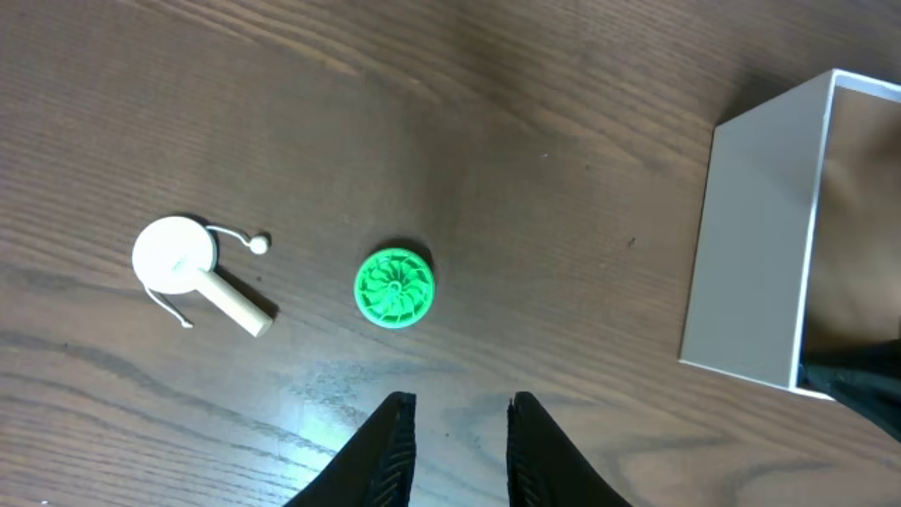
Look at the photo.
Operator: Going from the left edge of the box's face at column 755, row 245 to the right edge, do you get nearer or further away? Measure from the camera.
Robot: Nearer
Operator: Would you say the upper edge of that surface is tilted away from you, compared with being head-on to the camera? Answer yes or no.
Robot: Yes
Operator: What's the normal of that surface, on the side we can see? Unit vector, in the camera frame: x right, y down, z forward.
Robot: [-0.97, -0.24, -0.06]
